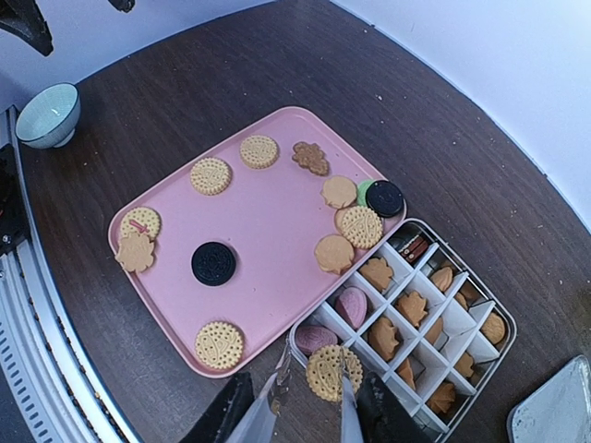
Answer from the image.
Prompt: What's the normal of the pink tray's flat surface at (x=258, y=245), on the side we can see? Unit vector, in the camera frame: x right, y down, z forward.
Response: x=0.09, y=-0.42, z=-0.90

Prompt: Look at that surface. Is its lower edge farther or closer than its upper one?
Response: Closer

